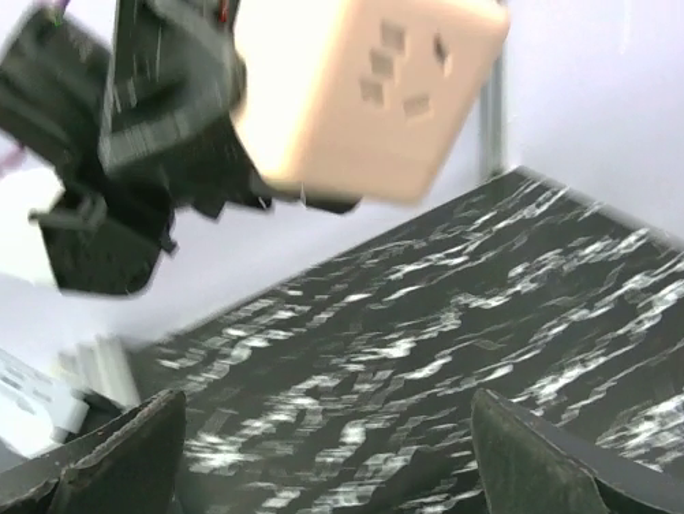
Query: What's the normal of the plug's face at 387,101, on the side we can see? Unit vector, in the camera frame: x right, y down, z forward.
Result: x=0.31, y=0.57, z=-0.76
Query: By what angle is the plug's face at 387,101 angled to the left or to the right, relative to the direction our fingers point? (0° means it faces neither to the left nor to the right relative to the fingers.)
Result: Right by 18°.
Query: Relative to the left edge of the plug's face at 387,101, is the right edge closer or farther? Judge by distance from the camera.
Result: Farther.
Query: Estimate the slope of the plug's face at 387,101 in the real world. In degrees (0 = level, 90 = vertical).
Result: 86°.
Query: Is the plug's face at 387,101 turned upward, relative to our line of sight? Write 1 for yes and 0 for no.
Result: 0
